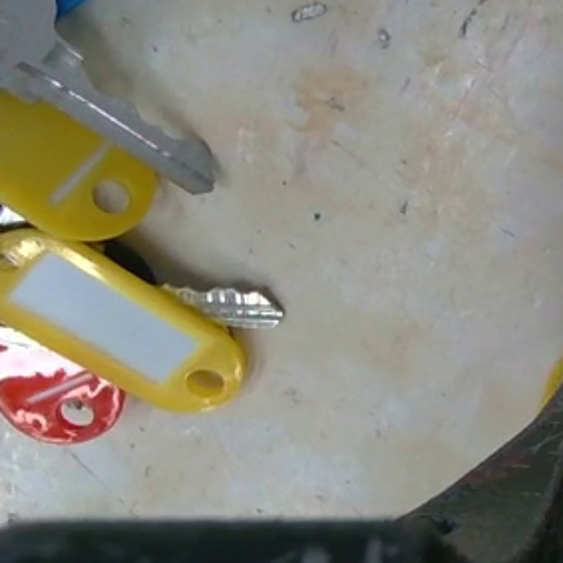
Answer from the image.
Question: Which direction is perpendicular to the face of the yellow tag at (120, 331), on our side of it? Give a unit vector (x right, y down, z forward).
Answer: (-0.17, 0.48, -0.86)

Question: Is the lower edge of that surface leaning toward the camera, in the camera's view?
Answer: No.

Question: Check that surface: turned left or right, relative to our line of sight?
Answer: Left.

